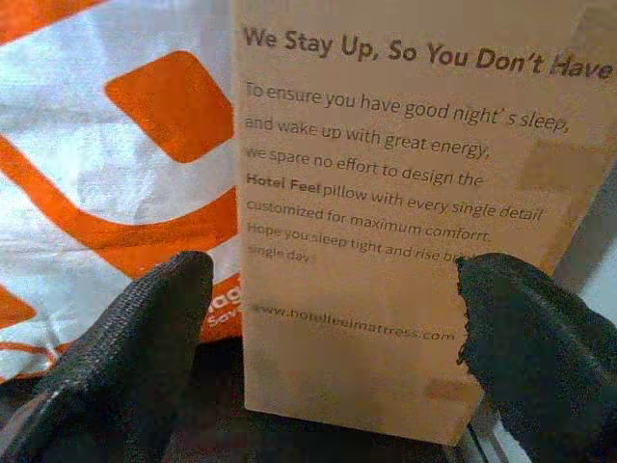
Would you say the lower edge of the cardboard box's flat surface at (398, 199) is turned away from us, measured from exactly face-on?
Yep.
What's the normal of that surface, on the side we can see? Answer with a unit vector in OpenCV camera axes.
[-0.14, 0.55, -0.83]
